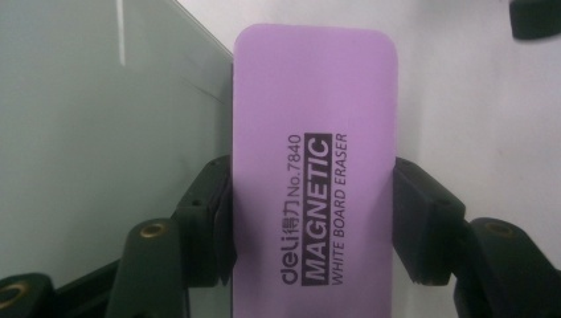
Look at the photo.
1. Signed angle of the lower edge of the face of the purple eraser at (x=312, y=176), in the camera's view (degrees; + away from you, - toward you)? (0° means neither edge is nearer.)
6
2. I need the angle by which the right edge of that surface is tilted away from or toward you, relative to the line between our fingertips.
5° away
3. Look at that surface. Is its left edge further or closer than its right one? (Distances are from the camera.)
closer
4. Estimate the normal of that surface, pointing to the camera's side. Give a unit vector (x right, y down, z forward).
[0.08, 0.04, -1.00]
